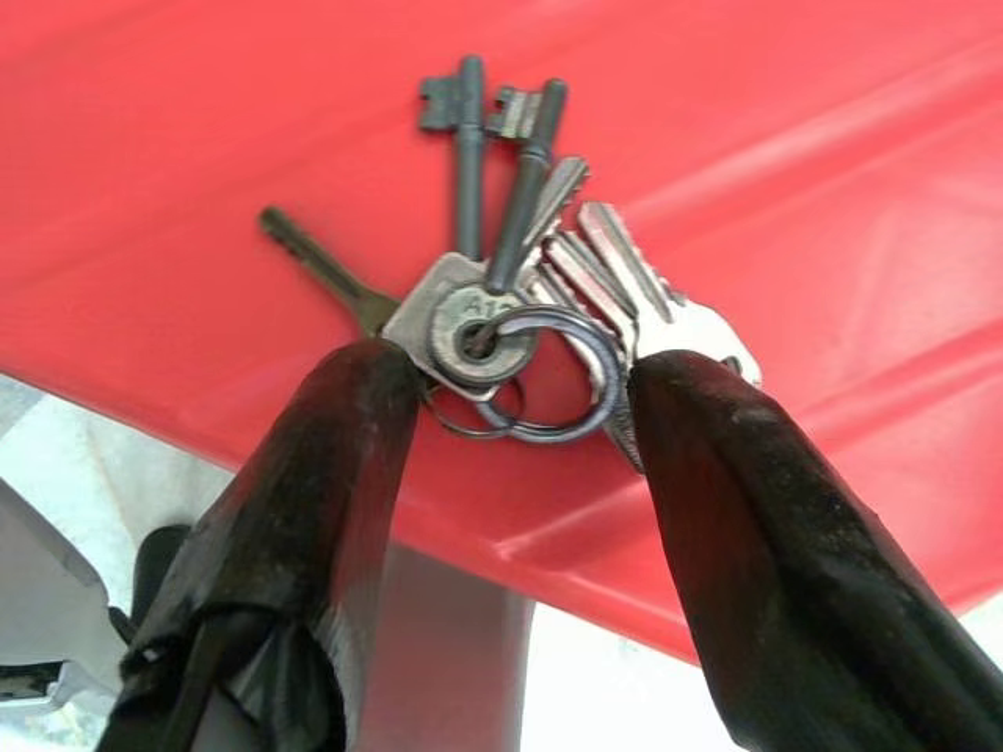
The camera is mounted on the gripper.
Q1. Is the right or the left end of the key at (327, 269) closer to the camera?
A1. The right end

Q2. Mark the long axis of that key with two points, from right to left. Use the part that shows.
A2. (388, 323) and (262, 212)

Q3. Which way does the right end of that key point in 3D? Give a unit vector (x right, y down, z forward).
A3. [0.75, 0.65, -0.13]

